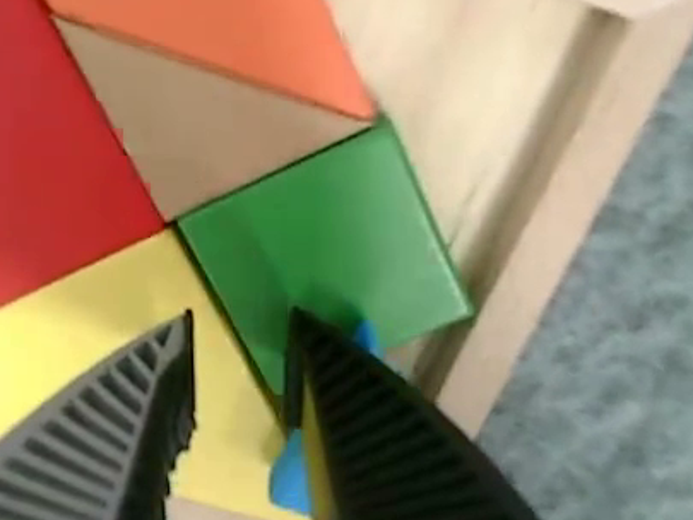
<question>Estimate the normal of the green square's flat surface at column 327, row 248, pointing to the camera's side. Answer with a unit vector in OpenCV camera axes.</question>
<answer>x=0.10, y=0.50, z=-0.86</answer>
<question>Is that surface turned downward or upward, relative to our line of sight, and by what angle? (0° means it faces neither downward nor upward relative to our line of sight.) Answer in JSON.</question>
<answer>{"direction": "down", "degrees": 29}</answer>
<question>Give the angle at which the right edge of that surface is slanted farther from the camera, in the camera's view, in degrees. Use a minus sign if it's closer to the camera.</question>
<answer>5</answer>
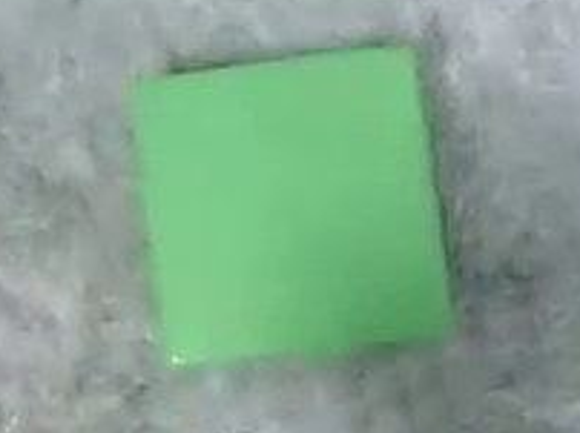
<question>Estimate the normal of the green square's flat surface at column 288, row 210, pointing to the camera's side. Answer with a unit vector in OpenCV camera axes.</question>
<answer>x=-0.07, y=-0.08, z=-0.99</answer>
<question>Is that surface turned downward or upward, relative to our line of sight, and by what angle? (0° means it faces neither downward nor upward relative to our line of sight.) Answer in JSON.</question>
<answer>{"direction": "up", "degrees": 5}</answer>
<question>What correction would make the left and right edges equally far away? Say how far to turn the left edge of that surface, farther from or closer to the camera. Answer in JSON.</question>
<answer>{"turn": "closer", "degrees": 4}</answer>
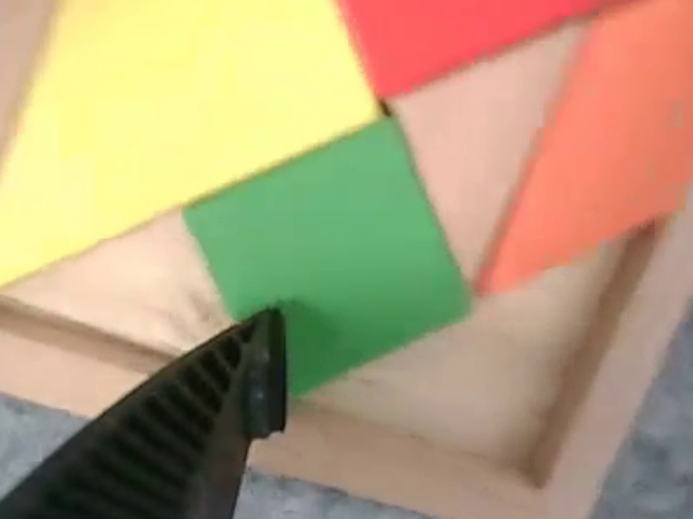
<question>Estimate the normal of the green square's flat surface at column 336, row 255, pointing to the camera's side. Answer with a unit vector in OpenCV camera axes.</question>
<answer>x=0.16, y=0.22, z=-0.96</answer>
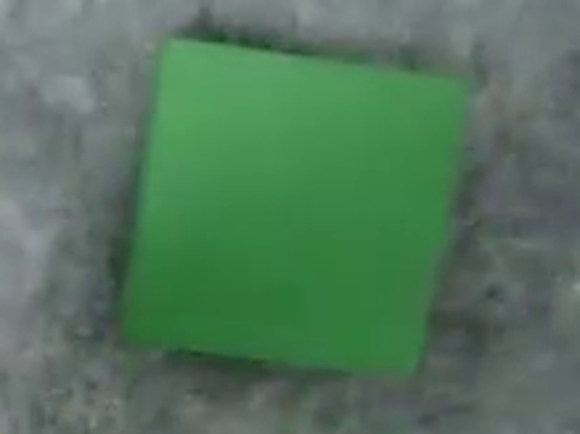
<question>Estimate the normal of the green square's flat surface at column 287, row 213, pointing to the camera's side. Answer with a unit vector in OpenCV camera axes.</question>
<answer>x=0.21, y=0.08, z=-0.97</answer>
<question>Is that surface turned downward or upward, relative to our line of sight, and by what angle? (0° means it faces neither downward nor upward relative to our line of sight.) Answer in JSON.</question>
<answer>{"direction": "down", "degrees": 5}</answer>
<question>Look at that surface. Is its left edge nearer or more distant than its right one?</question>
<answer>nearer</answer>
